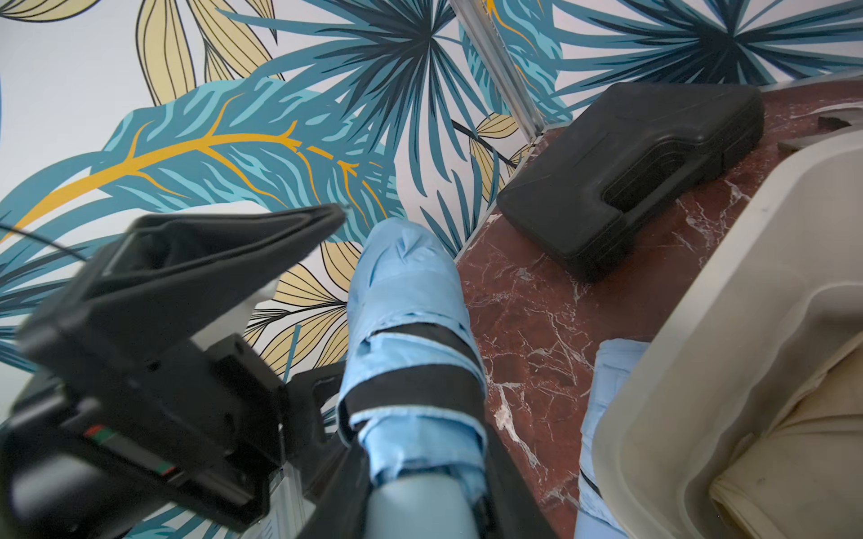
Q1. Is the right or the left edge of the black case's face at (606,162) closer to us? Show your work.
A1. Normal (right, down, forward): x=-0.62, y=-0.55, z=-0.56
Result: right

